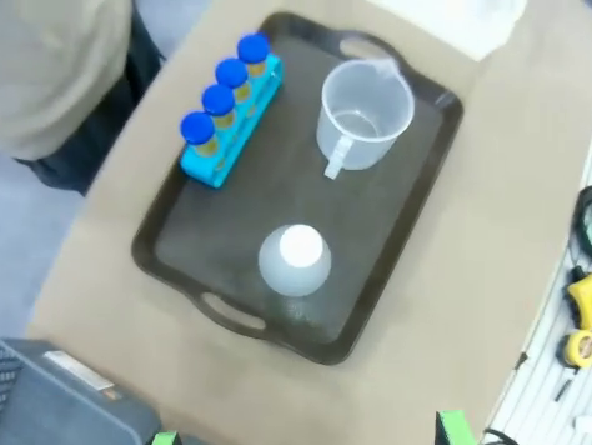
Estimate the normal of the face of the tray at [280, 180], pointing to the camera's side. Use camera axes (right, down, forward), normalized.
x=0.05, y=-0.19, z=-0.98
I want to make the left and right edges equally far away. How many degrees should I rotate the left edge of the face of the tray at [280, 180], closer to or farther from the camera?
Turn it 1 degree farther from the camera.
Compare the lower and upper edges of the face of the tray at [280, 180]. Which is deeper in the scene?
Upper.
